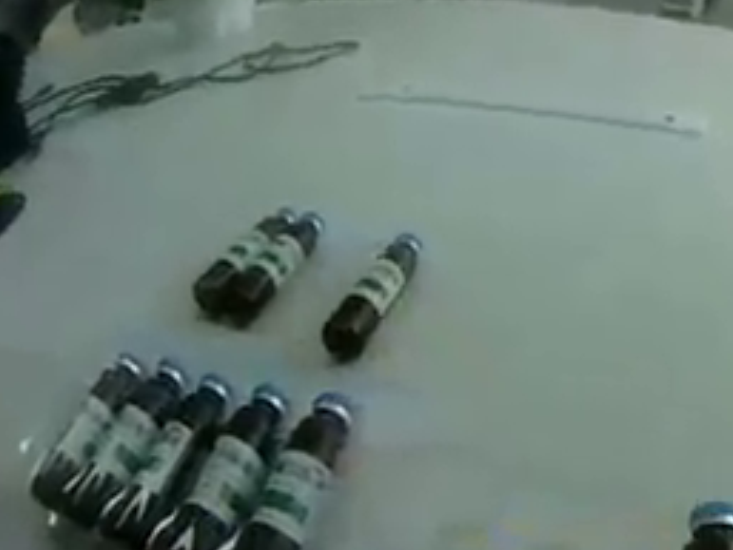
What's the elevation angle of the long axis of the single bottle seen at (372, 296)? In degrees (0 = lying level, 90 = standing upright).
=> 0°
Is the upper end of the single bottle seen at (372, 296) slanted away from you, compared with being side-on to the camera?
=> yes
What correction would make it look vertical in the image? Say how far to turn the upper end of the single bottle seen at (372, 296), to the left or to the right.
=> turn it to the left by 36°
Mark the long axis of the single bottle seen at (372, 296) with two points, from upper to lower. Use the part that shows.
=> (416, 238) and (331, 355)
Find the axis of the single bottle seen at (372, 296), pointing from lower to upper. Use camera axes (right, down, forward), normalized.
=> [0.44, -0.53, 0.72]
